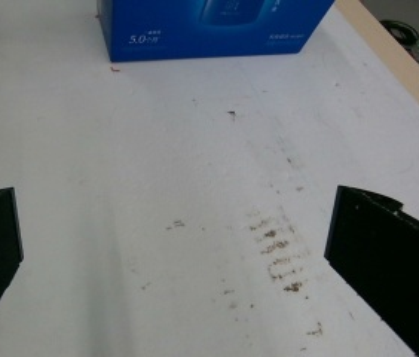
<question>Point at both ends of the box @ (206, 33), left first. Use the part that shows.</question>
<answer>(100, 37) and (326, 30)</answer>
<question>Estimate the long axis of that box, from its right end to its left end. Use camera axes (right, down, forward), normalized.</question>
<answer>x=-0.90, y=0.12, z=-0.42</answer>
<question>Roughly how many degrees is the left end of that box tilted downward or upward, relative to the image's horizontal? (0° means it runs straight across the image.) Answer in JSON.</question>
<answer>{"direction": "down", "degrees": 2}</answer>
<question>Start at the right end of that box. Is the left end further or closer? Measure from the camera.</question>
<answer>Closer</answer>
